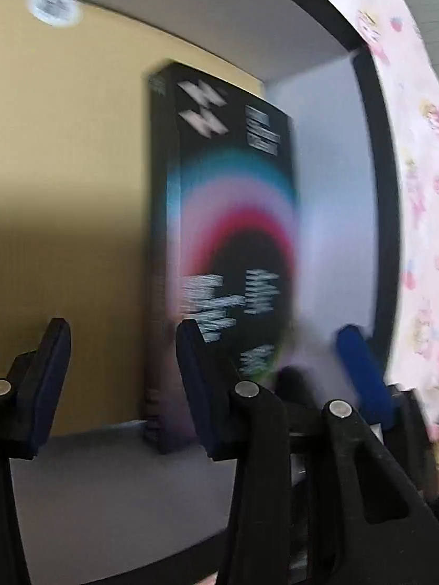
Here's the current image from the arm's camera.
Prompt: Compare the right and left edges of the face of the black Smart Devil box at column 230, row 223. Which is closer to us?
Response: The left edge.

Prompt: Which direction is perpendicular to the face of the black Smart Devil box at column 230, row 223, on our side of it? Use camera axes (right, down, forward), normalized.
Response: (0.69, 0.11, -0.71)

